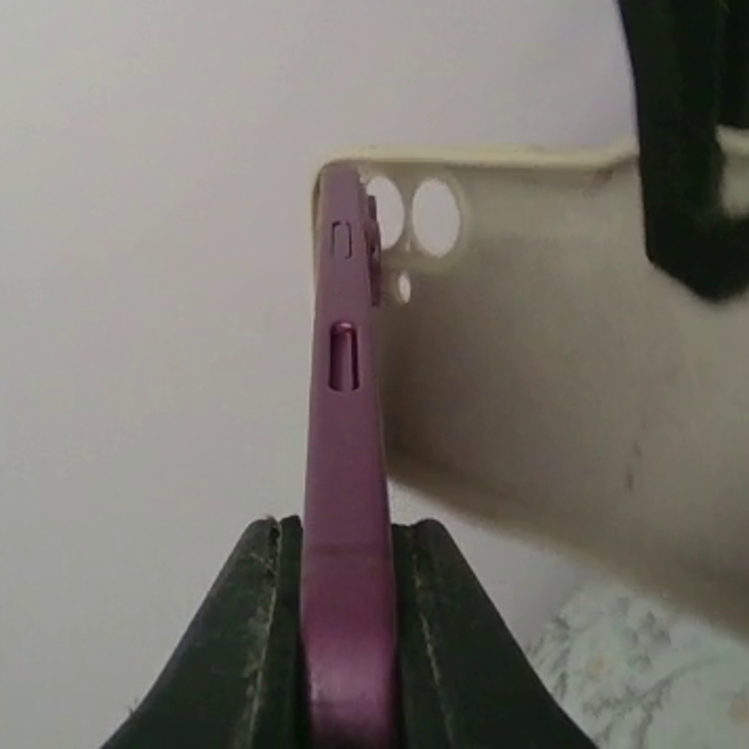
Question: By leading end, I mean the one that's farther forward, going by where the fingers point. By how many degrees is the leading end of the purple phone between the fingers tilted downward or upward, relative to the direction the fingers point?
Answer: 4° down

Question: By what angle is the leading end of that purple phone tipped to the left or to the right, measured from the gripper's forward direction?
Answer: 1° right

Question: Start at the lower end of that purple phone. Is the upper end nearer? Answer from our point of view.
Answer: no

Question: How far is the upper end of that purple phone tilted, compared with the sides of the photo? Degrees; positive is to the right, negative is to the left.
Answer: 1

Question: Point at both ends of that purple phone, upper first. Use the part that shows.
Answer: [351, 167] and [345, 747]

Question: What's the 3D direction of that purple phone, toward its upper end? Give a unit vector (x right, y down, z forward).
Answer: (-0.02, -0.49, 0.87)

